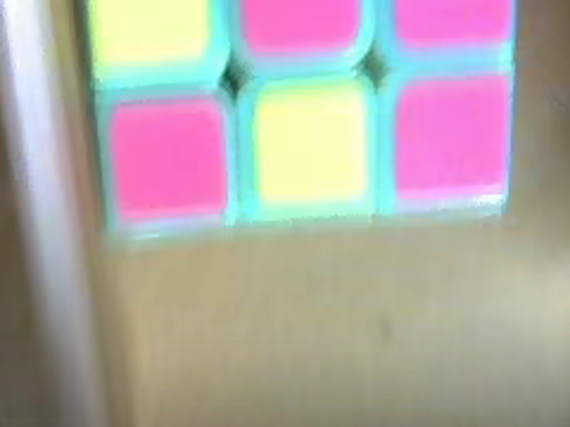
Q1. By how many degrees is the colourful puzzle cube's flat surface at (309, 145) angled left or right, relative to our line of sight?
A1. right by 15 degrees

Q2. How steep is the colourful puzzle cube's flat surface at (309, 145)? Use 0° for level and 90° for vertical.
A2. 5 degrees

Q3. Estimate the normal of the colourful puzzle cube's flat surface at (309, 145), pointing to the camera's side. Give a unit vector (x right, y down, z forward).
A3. (0.22, -0.03, -0.97)

